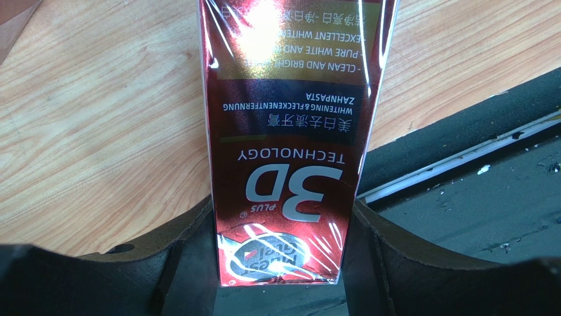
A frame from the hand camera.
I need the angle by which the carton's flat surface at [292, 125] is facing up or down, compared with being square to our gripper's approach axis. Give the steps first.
Normal (right, down, forward): x=0.02, y=0.42, z=-0.91
Fingers: x=0.02, y=-0.76, z=0.65
Result: 25° up
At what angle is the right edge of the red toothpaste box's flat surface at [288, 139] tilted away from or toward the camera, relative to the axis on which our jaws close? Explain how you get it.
Normal (right, down, forward): x=0.02, y=0.42, z=-0.91
Line between the fingertips: x=1.00, y=0.01, z=-0.02
Result: 2° away from the camera
